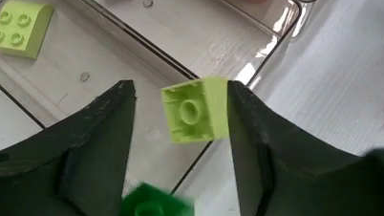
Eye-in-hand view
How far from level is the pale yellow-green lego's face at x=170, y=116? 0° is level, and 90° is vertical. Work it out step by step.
Normal (right, down, forward): (-0.51, 0.16, -0.84)
Up: (-0.07, -0.22, -0.97)
Result: 35 degrees
